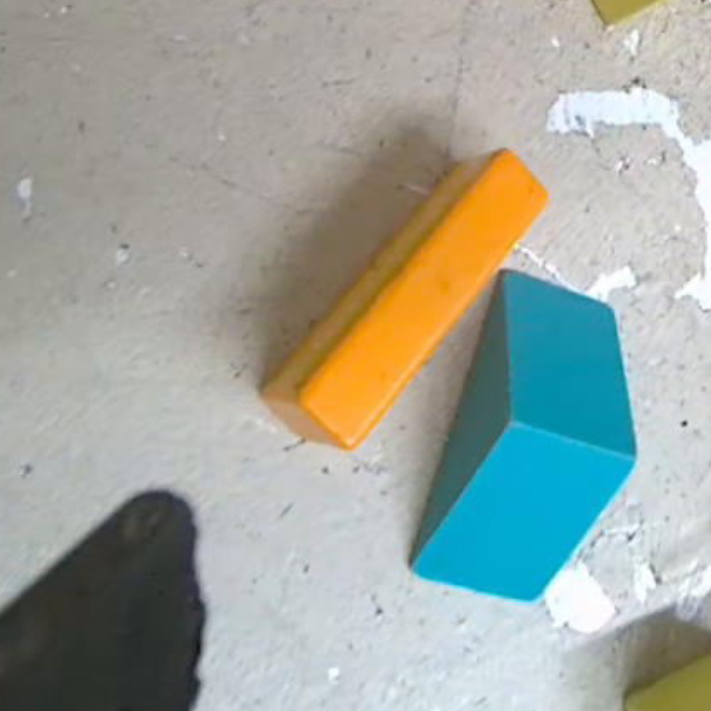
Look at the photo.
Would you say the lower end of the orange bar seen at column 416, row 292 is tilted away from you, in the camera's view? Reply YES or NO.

NO

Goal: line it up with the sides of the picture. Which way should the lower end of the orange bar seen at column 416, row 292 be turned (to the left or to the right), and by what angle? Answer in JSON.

{"turn": "right", "degrees": 39}

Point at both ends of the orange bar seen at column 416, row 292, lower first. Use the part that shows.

column 298, row 436 and column 523, row 162

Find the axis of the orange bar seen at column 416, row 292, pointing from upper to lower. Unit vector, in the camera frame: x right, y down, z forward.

[-0.65, 0.74, -0.17]

